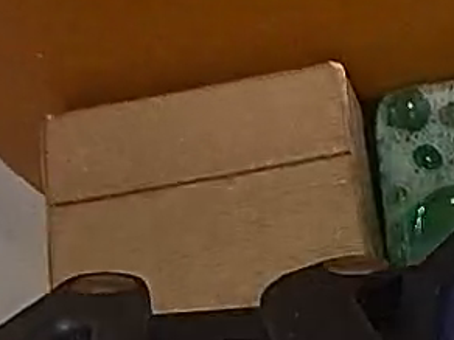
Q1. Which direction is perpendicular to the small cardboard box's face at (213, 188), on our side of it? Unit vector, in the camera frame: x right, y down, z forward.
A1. [-0.29, -0.31, -0.90]

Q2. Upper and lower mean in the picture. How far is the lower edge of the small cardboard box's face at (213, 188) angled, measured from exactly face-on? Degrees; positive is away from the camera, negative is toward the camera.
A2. -18

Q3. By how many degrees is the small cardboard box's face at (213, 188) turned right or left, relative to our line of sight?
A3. 18° left

